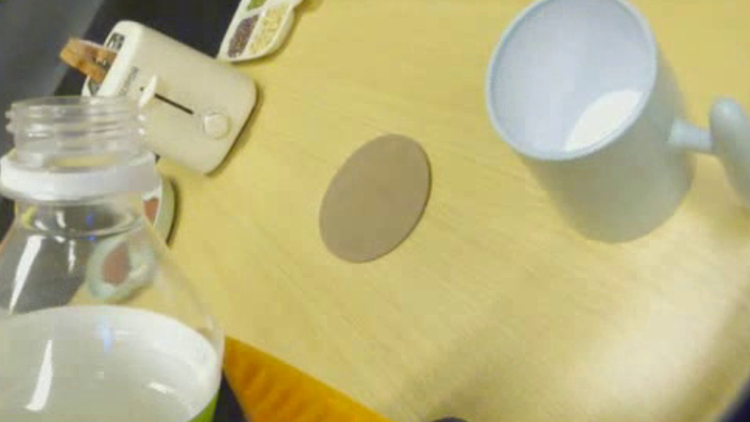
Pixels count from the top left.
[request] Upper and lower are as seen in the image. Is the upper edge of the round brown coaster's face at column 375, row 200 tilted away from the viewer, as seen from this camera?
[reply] yes
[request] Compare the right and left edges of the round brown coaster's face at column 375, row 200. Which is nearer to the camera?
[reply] right
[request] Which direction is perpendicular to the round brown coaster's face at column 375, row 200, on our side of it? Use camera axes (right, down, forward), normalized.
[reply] [-0.65, -0.38, -0.66]
